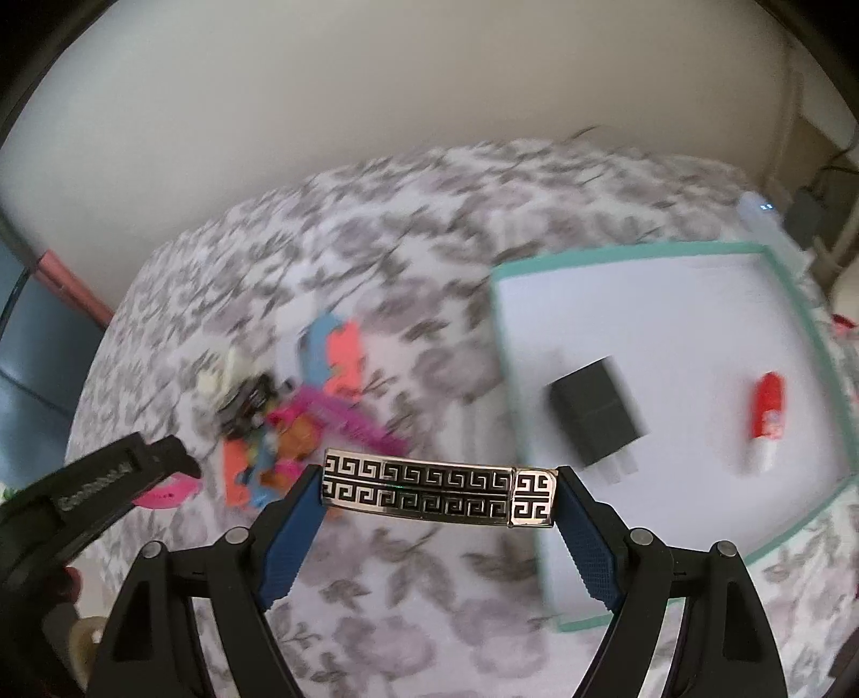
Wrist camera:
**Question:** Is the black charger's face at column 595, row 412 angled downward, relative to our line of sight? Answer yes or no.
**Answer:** No.

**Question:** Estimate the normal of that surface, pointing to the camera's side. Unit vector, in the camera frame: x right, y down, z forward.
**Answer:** x=-0.20, y=-0.44, z=-0.87

